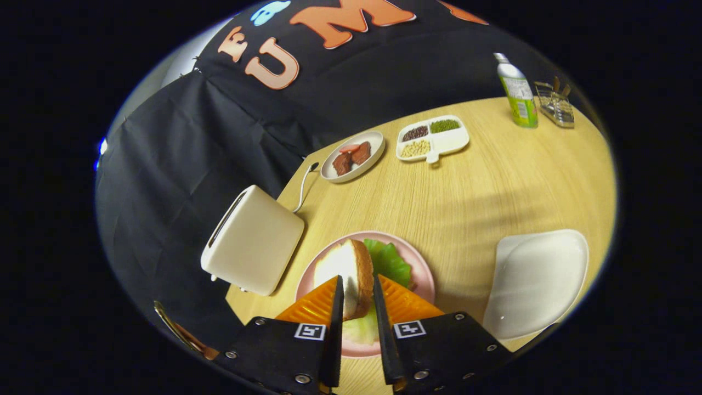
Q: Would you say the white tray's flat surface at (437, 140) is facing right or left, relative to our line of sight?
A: Left.
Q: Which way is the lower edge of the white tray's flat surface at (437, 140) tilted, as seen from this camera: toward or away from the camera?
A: Toward.
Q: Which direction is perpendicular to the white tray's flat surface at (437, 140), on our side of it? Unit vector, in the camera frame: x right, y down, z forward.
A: (-0.61, -0.54, -0.58)
